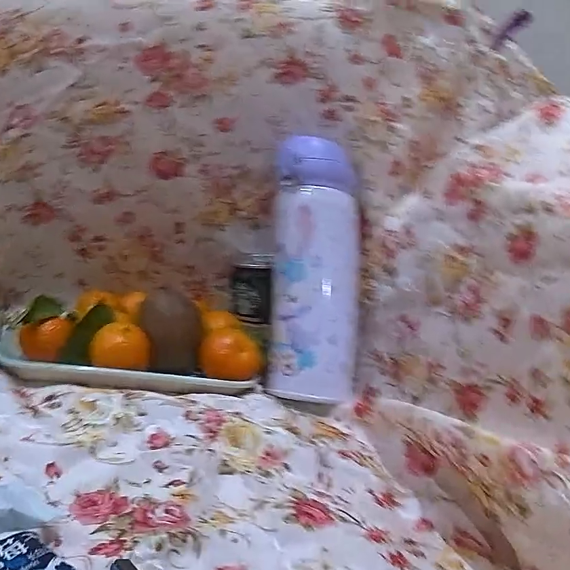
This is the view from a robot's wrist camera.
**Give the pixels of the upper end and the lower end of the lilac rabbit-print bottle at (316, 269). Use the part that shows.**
(313, 136) and (307, 401)

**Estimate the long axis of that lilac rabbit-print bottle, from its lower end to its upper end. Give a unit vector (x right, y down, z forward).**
(0.07, -0.99, 0.14)

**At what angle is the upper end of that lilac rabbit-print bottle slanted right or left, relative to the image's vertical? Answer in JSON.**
{"direction": "right", "degrees": 1}

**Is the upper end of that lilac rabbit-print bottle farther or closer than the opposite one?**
farther

